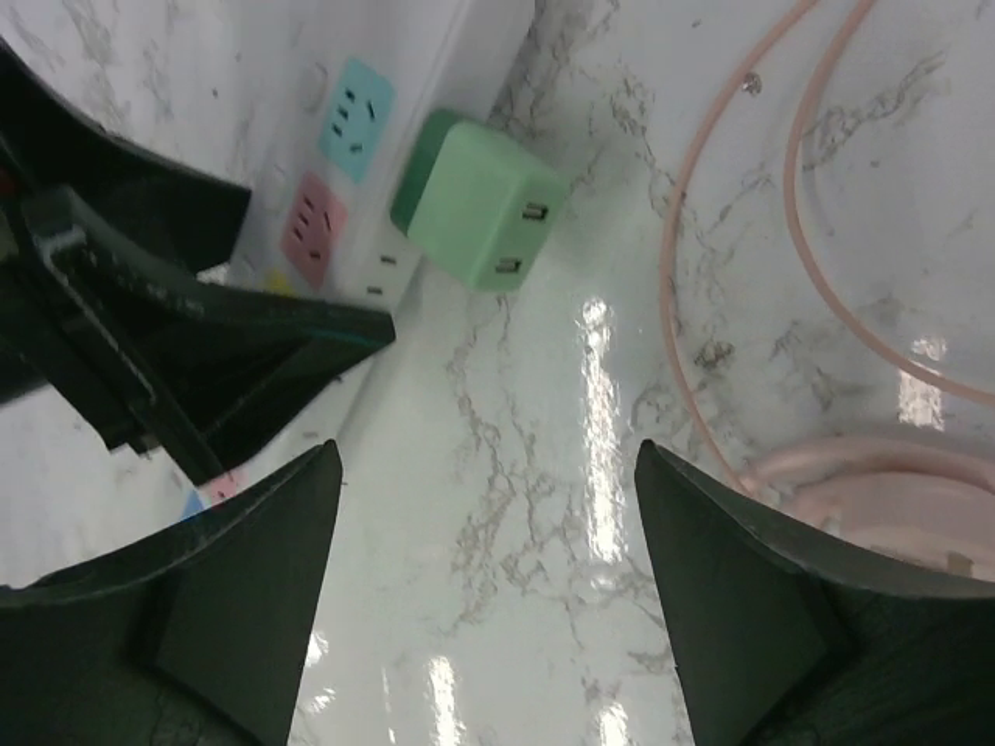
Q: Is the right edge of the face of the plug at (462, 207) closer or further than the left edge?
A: Closer
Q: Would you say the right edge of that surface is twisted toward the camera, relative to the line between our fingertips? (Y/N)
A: Y
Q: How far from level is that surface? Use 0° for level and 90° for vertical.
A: 9 deg
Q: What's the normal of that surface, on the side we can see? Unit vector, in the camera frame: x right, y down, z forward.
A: (-0.61, 0.09, -0.79)
